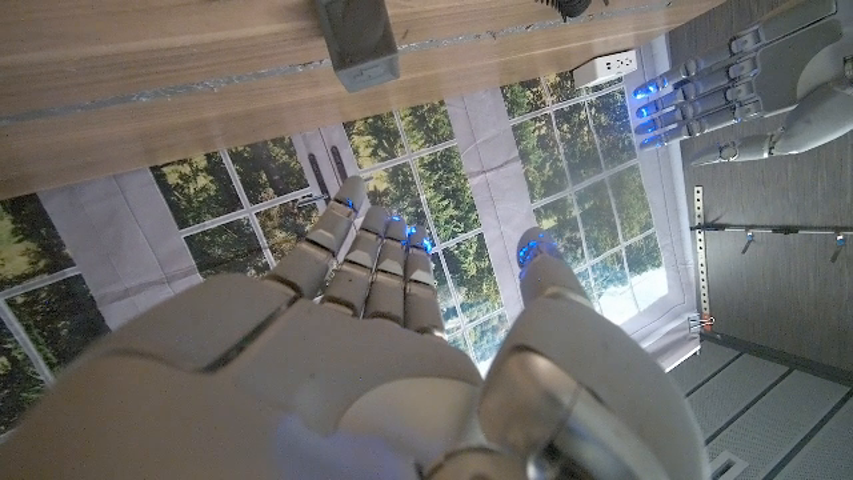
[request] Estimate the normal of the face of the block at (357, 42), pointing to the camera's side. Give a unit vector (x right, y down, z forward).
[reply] x=0.05, y=0.10, z=-0.99
